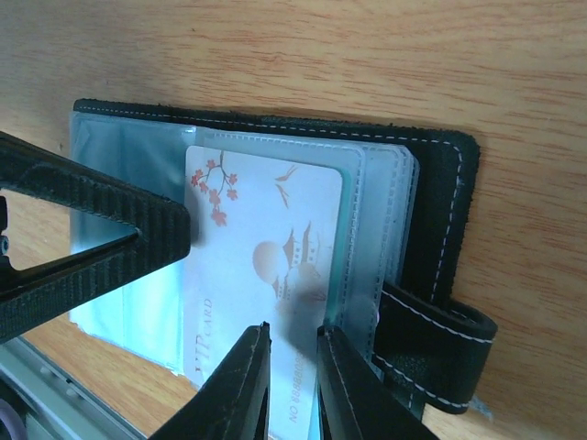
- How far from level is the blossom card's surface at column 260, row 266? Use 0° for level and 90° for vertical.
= 3°
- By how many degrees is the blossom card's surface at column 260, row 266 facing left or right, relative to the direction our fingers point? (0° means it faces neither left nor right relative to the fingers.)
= Left by 33°
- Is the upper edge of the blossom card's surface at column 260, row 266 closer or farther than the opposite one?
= Closer
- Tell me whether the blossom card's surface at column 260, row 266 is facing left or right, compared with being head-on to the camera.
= Left
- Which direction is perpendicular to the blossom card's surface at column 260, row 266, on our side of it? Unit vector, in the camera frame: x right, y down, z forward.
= [-0.53, 0.17, -0.83]
